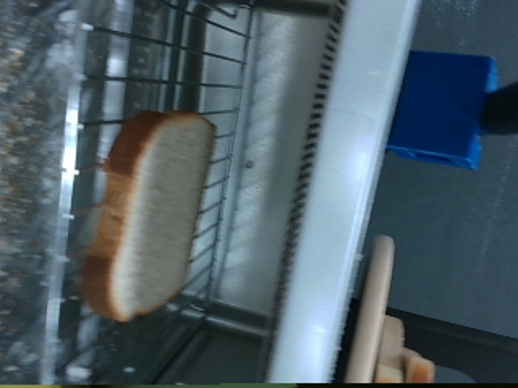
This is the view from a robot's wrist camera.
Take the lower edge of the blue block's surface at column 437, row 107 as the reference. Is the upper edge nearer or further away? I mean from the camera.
further away

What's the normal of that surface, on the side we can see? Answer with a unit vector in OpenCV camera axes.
[-0.45, -0.07, -0.89]

